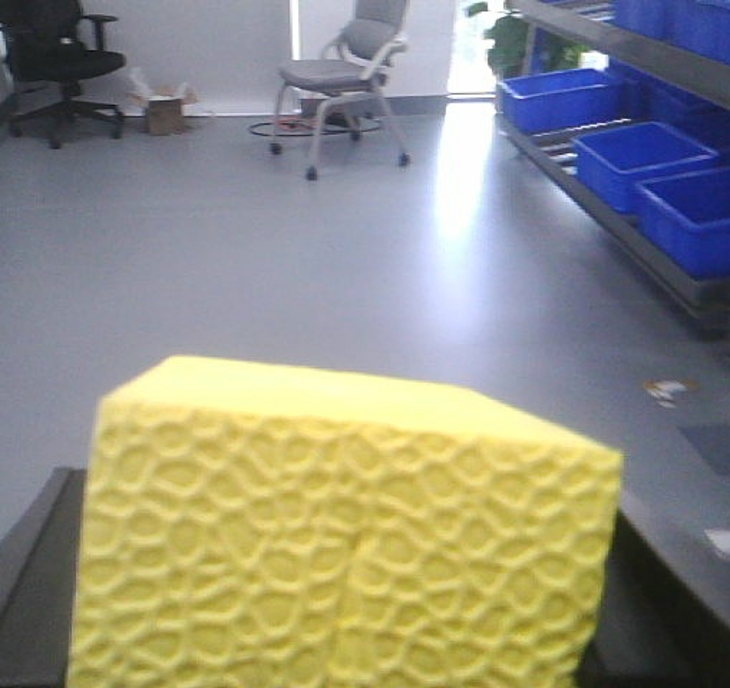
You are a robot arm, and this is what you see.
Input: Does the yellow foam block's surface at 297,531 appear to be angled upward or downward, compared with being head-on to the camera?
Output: Down.
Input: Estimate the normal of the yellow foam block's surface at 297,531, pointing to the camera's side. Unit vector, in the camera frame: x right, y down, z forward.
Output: (0.15, 0.10, -0.98)
